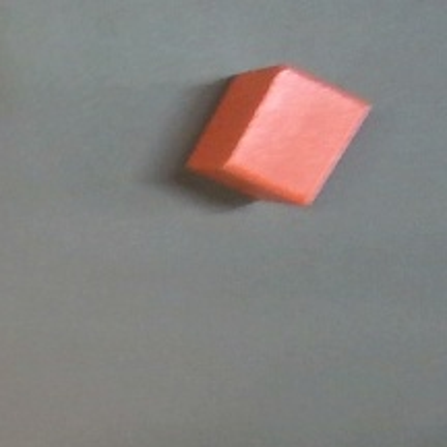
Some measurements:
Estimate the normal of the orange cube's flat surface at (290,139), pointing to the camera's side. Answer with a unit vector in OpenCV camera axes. x=0.41, y=0.10, z=-0.91
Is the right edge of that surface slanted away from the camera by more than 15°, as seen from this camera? yes
